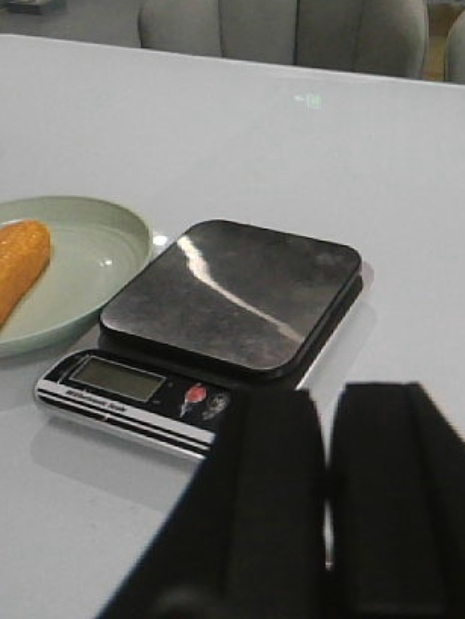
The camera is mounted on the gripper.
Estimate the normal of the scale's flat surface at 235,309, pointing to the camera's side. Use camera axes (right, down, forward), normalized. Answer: x=-0.09, y=-0.79, z=-0.60
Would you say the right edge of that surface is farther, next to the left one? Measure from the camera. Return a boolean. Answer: false
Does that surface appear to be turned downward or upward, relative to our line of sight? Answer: up
